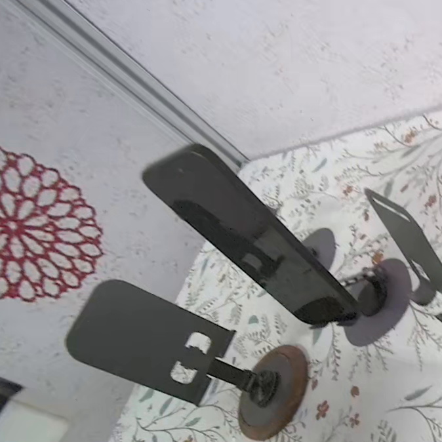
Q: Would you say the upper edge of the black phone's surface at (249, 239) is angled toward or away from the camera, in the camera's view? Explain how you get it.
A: Normal (right, down, forward): [-0.50, 0.70, -0.50]
Result: toward
